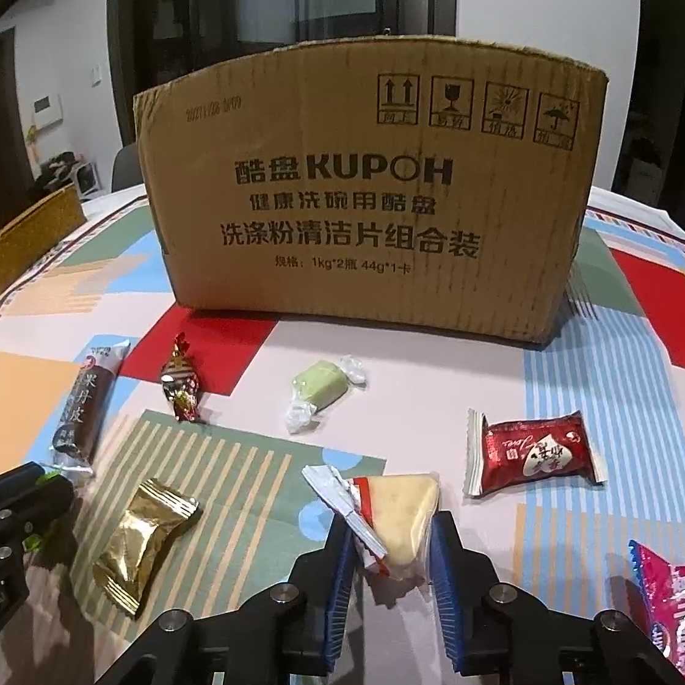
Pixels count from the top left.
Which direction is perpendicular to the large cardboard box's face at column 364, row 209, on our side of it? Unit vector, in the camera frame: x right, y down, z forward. (-0.27, 0.62, -0.74)
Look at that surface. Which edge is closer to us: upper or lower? upper
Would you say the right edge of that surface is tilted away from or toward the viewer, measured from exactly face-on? toward
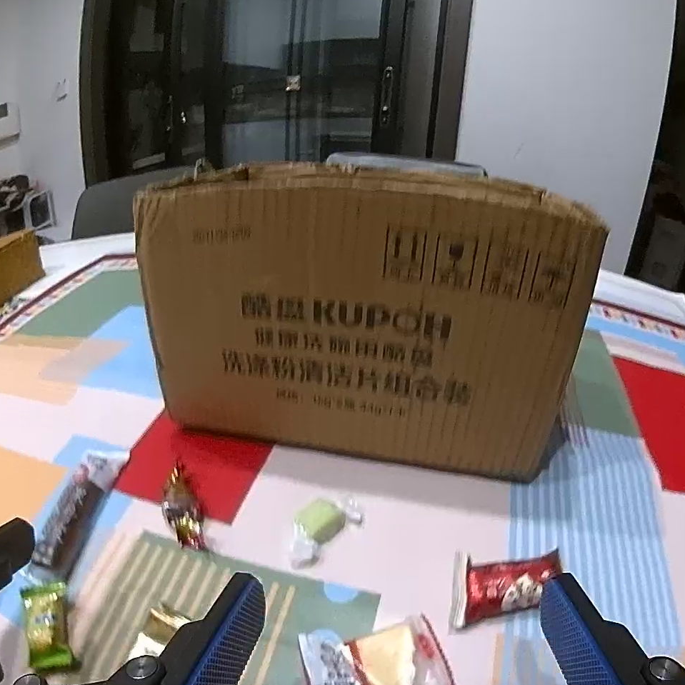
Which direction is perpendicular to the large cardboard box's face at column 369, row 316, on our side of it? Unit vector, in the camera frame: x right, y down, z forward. (-0.26, 0.45, -0.86)
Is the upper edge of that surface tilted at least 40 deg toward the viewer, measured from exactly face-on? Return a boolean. false
